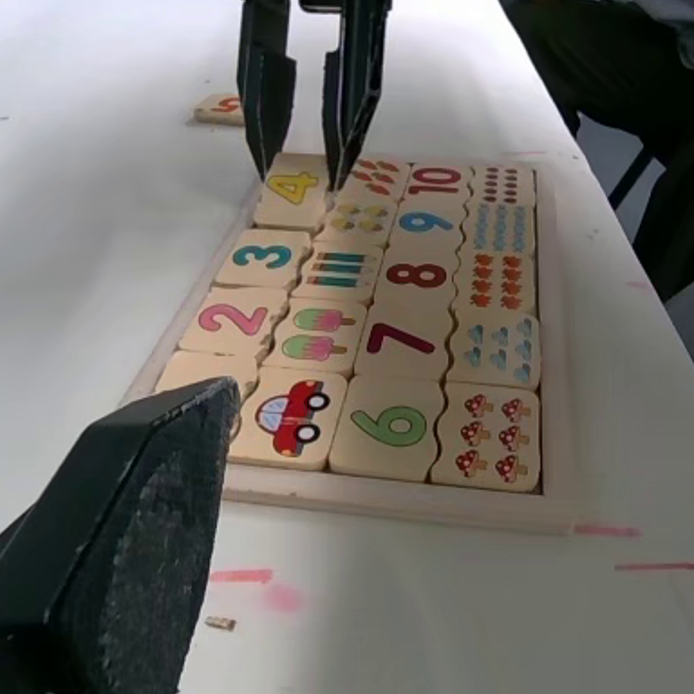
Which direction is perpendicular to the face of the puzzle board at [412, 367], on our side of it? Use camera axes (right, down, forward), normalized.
[-0.04, -0.76, -0.65]

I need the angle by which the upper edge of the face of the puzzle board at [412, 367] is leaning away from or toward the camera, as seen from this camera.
Away from the camera by 48 deg.

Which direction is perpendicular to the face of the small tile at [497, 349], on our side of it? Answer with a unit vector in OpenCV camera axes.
[-0.03, -0.77, -0.64]

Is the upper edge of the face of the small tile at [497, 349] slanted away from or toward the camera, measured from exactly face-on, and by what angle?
Away from the camera by 50 deg.

